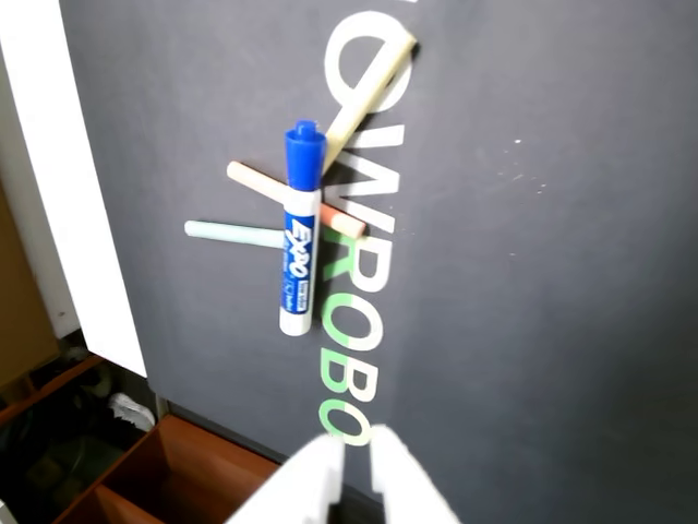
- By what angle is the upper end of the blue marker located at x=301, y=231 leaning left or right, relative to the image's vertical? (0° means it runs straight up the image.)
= right by 4 degrees
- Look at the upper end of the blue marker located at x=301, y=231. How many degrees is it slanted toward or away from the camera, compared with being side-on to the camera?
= toward by 33 degrees
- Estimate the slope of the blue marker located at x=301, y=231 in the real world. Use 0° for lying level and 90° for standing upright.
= 6 degrees
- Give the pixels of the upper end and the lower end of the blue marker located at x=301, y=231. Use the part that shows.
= x=308, y=120 and x=294, y=335
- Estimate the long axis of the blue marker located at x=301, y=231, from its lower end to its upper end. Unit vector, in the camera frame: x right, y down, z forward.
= x=0.13, y=-0.82, z=-0.57
